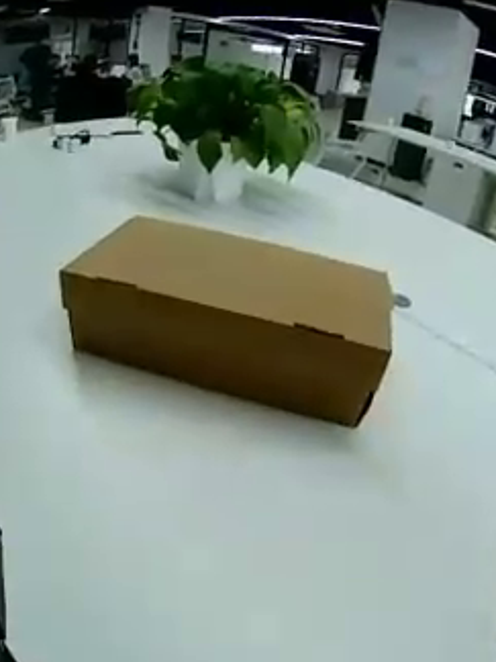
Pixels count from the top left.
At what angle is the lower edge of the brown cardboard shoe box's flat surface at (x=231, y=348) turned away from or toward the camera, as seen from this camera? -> away by 37 degrees
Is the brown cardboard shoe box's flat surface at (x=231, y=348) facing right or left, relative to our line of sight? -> left
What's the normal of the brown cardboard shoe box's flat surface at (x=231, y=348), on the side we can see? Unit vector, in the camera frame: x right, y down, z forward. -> x=-0.26, y=0.55, z=-0.80
